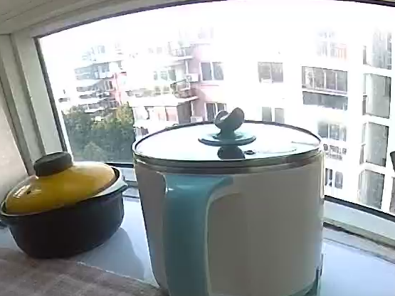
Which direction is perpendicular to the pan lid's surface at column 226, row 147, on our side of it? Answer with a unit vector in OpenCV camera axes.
[-0.10, -0.96, -0.26]

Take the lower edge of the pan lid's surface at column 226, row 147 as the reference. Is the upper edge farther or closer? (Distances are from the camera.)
farther

